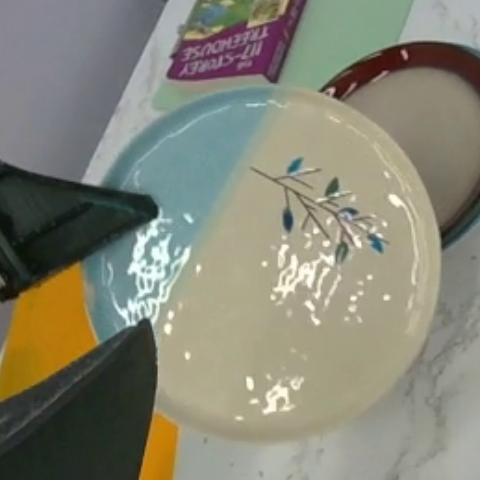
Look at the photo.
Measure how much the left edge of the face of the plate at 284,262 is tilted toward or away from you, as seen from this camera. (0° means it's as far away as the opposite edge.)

Away by 12 degrees.

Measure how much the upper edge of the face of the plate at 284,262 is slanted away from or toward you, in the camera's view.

Away by 7 degrees.

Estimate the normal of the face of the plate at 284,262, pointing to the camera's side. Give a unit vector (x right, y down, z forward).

[-0.27, -0.14, -0.95]

